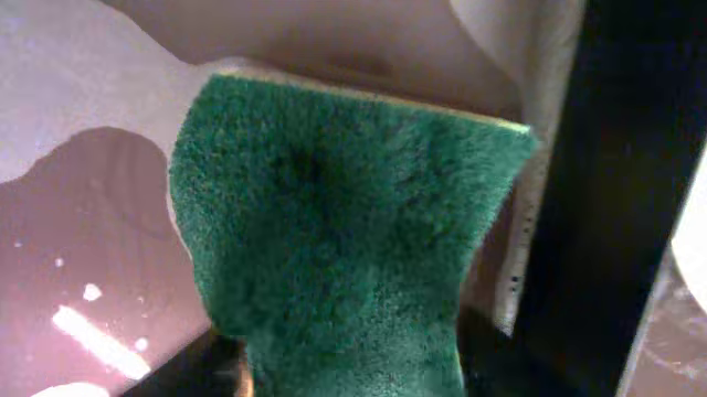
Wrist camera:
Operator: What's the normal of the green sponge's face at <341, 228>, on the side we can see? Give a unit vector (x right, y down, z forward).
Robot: x=0.02, y=0.22, z=-0.97
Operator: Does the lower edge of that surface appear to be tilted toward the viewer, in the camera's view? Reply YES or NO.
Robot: NO
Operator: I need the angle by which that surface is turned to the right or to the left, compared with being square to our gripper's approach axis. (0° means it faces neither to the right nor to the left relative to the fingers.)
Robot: right by 1°
